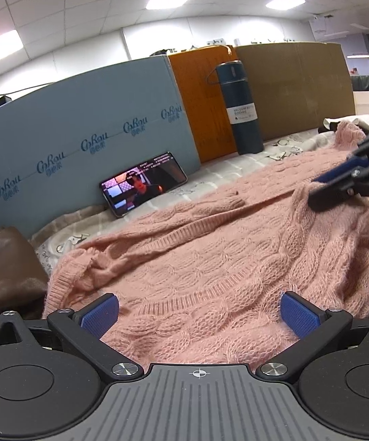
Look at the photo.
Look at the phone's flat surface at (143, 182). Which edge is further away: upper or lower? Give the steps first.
Normal (right, down, forward): [0.36, -0.27, -0.90]
Result: The upper edge.
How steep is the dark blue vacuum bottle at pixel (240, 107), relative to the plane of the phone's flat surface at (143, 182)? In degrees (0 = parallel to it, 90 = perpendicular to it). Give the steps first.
Ends: lower (251, 154); upper (227, 62)
Axis, upper to lower (right, down, forward): [0.29, 0.87, 0.40]
Other normal: [0.36, -0.27, -0.90]
Result: 29 degrees.
